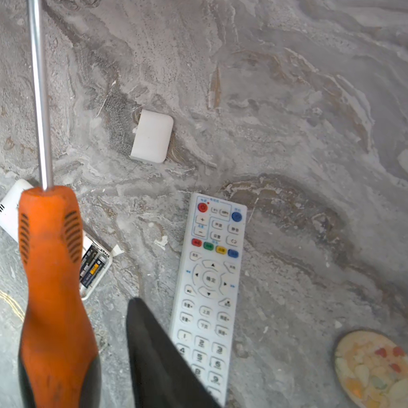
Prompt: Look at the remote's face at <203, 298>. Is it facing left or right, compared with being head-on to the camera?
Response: Right

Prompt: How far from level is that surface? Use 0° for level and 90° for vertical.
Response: 3 degrees

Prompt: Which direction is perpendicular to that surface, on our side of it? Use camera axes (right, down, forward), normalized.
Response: (0.32, -0.19, -0.93)

